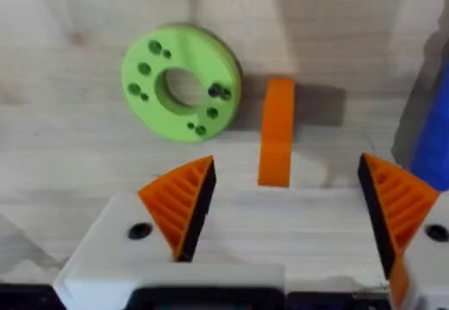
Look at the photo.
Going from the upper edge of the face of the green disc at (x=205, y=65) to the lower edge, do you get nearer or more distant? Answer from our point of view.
More distant

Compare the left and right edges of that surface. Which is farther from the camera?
Left

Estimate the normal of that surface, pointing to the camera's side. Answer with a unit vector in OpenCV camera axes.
[-0.19, 0.53, -0.83]

